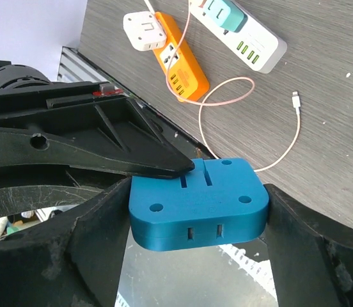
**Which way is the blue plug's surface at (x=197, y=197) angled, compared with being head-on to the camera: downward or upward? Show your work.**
Normal (right, down, forward): x=-0.03, y=-0.88, z=-0.48
Result: Up

